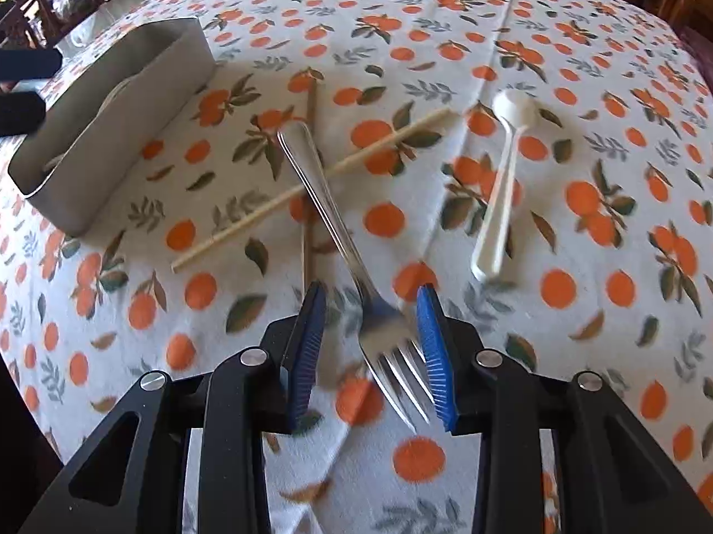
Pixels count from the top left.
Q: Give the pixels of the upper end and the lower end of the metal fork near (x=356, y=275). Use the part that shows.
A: (x=292, y=120) and (x=427, y=426)
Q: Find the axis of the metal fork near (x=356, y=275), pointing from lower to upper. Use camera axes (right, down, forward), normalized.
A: [-0.37, -0.84, 0.39]
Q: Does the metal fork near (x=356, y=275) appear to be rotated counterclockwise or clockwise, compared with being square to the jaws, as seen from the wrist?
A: counterclockwise
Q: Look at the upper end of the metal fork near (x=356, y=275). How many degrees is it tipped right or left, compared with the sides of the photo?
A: 24° left
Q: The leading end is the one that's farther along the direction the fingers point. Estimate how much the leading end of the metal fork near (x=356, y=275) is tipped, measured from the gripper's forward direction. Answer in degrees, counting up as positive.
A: 41
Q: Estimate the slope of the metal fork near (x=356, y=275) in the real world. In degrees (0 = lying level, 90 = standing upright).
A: 0°
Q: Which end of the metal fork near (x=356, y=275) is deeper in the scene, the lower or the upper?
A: upper
